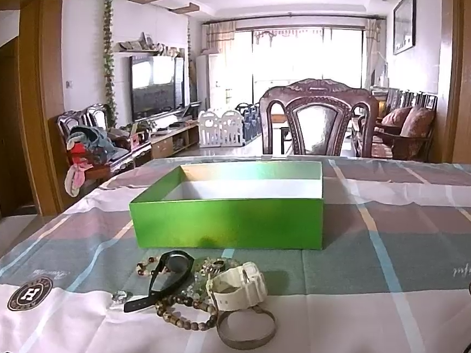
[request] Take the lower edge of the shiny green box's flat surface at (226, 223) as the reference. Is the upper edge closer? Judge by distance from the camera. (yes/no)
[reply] Yes.
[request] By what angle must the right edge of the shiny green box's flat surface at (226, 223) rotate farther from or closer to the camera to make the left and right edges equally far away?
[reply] Turn it farther from the camera by 15°.
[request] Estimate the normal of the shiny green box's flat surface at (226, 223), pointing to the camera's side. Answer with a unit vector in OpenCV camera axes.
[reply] [-0.22, 0.31, -0.93]
